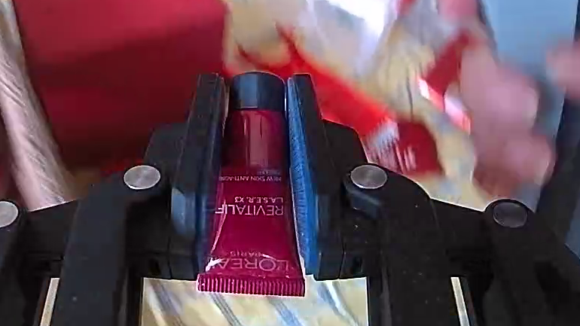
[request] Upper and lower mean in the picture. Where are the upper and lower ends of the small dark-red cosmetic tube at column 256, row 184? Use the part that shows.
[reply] column 259, row 71 and column 253, row 295
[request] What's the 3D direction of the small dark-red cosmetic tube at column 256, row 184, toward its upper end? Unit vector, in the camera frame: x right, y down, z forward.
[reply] [-0.03, -0.80, 0.60]
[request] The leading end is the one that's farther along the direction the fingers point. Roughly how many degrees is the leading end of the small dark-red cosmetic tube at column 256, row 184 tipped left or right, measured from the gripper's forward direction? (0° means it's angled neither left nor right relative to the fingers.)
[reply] 2° right
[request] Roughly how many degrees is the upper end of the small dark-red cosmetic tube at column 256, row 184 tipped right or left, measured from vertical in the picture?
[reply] 1° right
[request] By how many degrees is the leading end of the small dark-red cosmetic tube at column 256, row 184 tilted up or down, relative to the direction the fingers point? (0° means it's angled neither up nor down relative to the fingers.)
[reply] 14° up
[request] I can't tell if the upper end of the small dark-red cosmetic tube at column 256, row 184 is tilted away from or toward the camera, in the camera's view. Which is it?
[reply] Away from the camera
